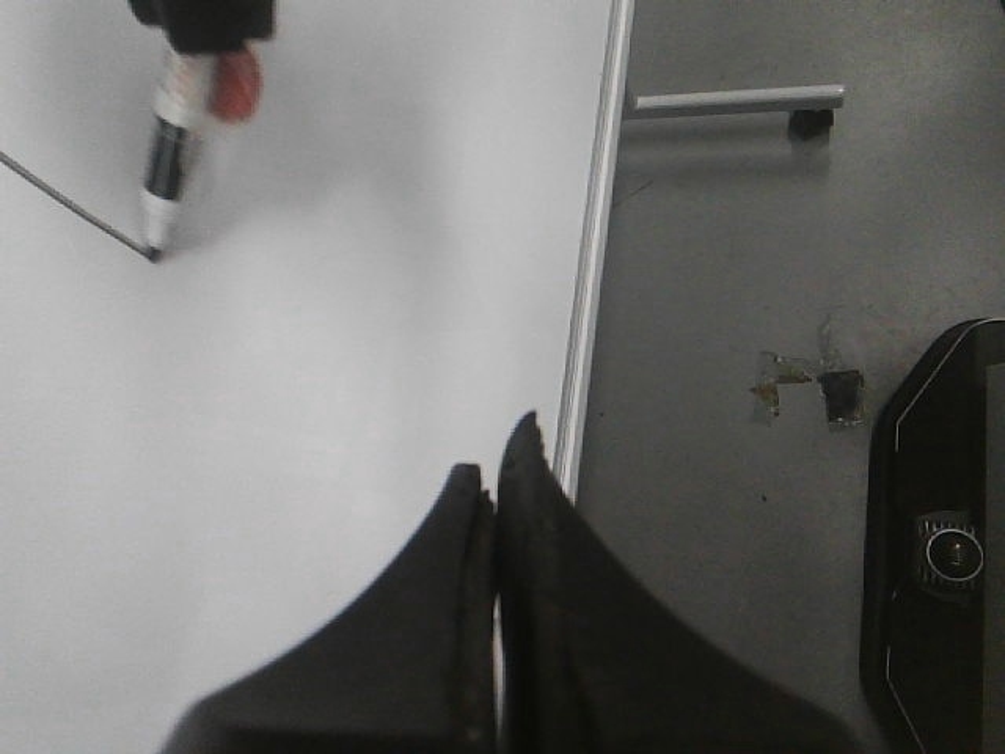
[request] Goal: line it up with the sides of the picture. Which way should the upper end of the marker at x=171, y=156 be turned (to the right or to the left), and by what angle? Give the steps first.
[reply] Ends: upper x=192, y=48; lower x=150, y=259
Result: turn it left by 11°
